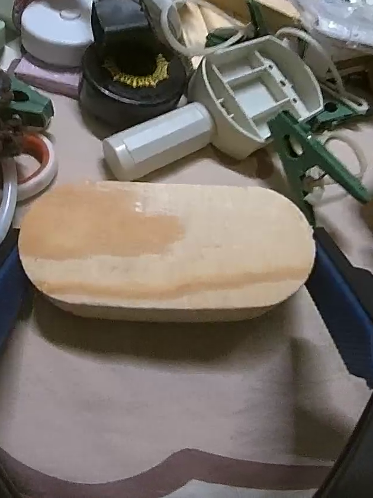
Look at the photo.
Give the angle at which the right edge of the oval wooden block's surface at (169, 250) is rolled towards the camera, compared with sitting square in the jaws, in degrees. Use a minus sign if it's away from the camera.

-3

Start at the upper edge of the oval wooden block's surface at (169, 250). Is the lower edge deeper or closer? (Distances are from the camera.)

closer

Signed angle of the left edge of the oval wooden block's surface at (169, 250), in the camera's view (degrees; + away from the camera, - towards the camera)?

-5

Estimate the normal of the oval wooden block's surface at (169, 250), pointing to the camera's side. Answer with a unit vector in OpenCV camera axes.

(0.12, -0.27, -0.96)

